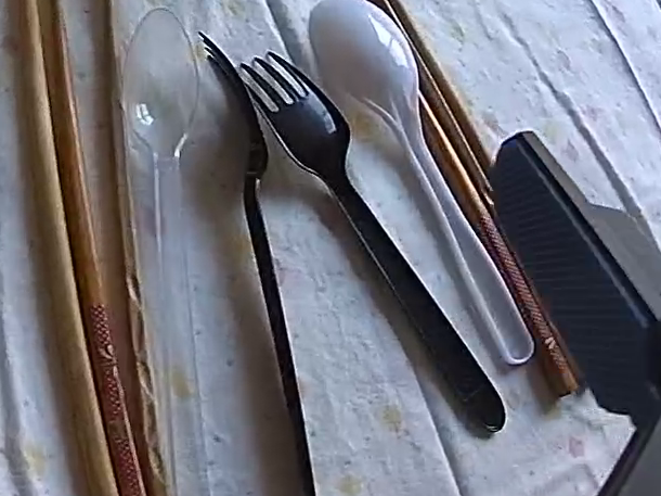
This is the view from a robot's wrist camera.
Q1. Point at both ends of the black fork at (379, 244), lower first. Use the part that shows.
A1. (497, 430) and (260, 54)

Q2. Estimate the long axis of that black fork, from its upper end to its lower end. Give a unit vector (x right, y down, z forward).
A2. x=0.52, y=0.85, z=0.04

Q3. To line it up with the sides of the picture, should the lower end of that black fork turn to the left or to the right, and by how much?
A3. turn it to the left by 32°

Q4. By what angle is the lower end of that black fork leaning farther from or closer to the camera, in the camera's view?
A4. farther from the camera by 5°

